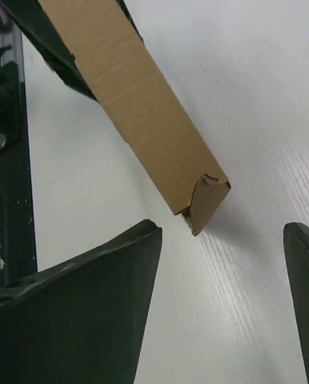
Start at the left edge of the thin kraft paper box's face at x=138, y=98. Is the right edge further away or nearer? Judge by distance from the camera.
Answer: nearer
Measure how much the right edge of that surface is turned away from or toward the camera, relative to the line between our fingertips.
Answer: away by 3 degrees
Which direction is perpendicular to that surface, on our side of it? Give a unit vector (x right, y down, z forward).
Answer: [-0.17, -0.02, -0.98]
